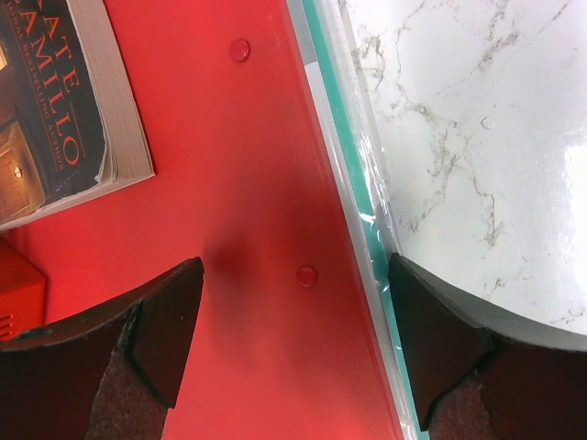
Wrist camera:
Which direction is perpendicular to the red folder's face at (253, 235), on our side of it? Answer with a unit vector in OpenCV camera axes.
(-0.33, 0.18, -0.93)
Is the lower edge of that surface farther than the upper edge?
yes
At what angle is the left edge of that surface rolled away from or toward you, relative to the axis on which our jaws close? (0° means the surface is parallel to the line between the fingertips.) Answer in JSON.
{"direction": "away", "degrees": 18}
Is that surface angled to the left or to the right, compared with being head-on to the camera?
left
